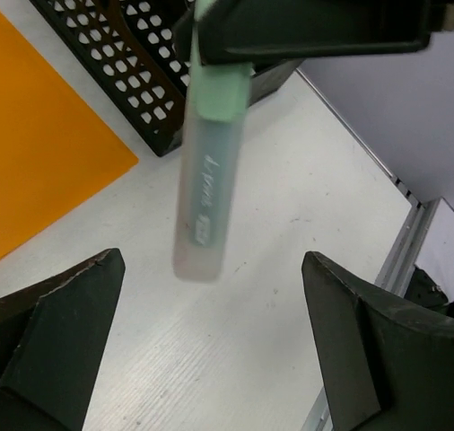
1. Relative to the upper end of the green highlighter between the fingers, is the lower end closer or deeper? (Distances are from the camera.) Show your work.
Ends: lower (x=196, y=281); upper (x=225, y=37)
Axis, upper to lower (right, down, forward): (-0.13, 0.91, 0.40)
Result: Deeper
